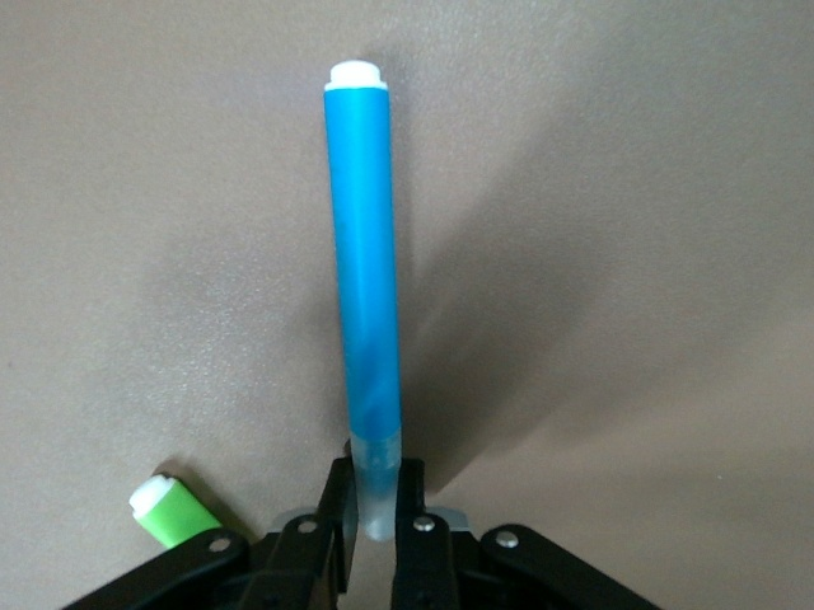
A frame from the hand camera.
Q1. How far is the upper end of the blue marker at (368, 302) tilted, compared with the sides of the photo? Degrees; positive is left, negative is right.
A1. 4

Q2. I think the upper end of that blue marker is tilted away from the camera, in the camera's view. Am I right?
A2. Nope.

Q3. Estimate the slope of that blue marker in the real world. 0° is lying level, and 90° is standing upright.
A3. 4°.

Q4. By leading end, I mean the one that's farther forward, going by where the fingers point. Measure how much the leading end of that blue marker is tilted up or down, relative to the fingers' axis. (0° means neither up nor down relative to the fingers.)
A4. 75° down.

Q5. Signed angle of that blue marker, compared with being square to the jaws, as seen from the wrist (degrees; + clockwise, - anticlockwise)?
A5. -1

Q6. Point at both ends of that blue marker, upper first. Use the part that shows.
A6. (353, 61) and (384, 540)

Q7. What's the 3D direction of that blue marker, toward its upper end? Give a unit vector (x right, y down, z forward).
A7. [-0.03, -0.93, -0.36]

